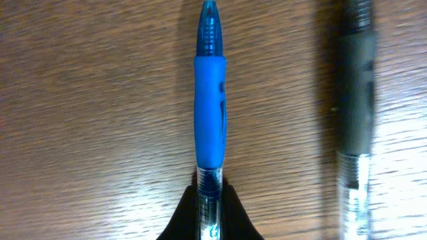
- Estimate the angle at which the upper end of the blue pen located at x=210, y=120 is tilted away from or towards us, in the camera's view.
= Towards by 16°
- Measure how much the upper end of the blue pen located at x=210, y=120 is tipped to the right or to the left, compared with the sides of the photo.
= 0°
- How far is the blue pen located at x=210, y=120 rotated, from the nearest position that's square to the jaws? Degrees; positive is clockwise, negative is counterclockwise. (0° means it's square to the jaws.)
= 0
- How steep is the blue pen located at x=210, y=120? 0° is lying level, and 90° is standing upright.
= 6°
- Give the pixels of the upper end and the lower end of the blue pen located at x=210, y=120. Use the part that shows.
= x=210, y=0 and x=209, y=239
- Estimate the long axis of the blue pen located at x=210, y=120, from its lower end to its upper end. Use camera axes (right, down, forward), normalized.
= [0.00, -0.98, -0.21]
